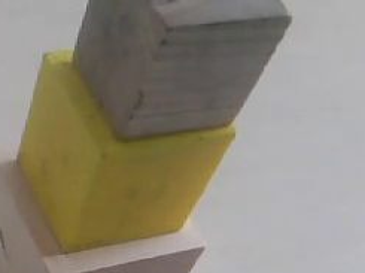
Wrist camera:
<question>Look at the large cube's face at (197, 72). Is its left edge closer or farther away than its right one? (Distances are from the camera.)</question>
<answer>Closer</answer>
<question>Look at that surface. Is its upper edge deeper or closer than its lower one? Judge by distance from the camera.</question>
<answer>Closer</answer>
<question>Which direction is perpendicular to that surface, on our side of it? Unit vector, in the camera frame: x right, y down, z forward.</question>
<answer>x=0.45, y=0.69, z=-0.57</answer>
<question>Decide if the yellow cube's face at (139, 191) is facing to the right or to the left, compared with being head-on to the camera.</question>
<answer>Right</answer>
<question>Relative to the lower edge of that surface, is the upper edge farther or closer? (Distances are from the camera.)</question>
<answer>Closer</answer>
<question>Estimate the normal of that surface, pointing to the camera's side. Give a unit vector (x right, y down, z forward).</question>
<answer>x=0.47, y=0.68, z=-0.56</answer>
